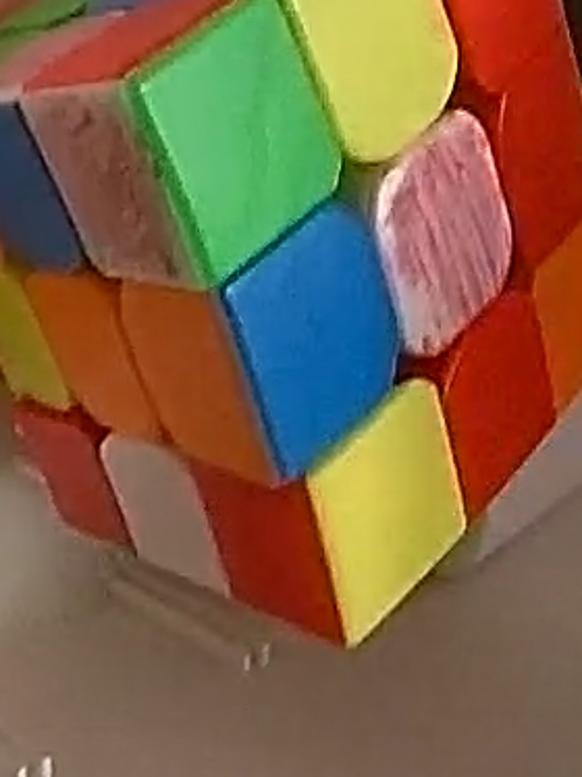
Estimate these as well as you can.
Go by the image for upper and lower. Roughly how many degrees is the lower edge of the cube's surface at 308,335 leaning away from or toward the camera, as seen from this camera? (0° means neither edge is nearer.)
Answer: 13° away
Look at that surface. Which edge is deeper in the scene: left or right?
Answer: Right
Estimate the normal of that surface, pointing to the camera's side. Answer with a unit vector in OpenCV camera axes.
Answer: (0.62, 0.21, -0.76)
